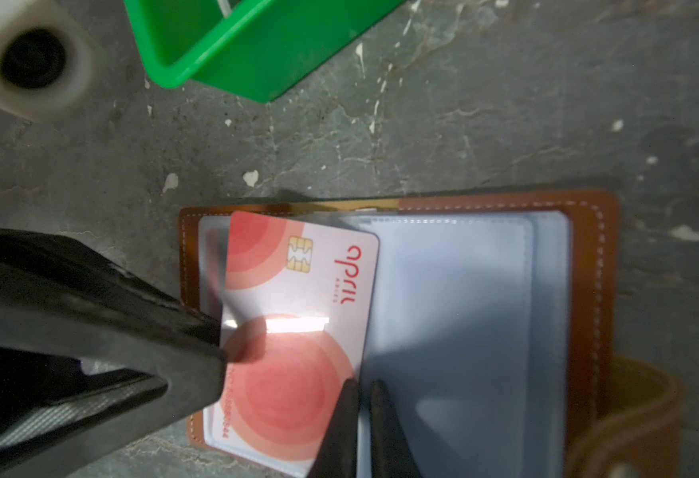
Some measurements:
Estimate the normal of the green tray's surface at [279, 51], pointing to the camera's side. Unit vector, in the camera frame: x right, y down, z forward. x=0.42, y=0.91, z=0.06
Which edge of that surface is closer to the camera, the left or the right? Left
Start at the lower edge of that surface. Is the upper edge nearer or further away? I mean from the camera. Nearer
